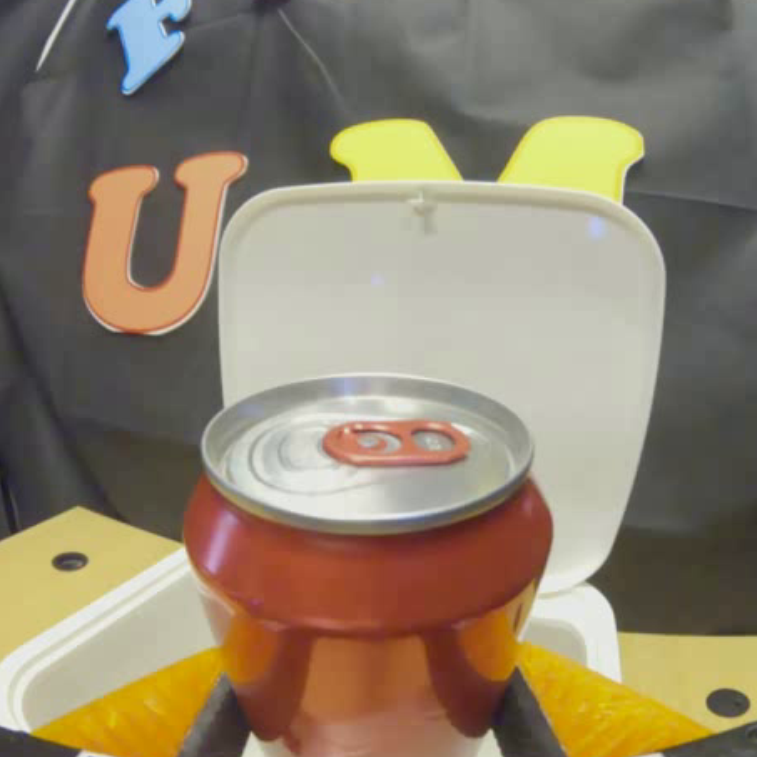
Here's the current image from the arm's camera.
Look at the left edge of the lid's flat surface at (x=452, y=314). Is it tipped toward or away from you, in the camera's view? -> away from me
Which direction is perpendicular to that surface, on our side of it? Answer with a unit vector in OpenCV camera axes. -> (-0.34, 0.24, -0.91)
